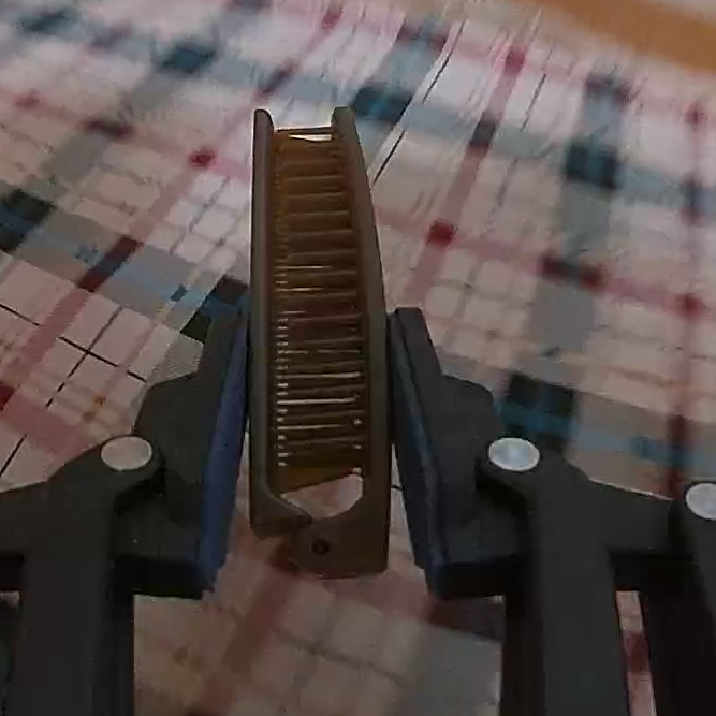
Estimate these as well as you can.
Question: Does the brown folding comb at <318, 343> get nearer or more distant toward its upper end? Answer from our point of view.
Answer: More distant.

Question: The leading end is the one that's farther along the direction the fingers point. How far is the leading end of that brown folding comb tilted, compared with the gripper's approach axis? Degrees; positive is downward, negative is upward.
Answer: -37

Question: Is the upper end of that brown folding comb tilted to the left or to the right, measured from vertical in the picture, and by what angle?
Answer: Left by 2°.

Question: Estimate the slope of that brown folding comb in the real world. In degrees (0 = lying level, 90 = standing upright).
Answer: 11°.

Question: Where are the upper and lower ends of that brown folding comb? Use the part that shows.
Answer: <310, 107> and <327, 576>

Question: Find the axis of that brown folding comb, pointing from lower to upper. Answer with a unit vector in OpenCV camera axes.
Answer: x=-0.06, y=-0.94, z=0.35

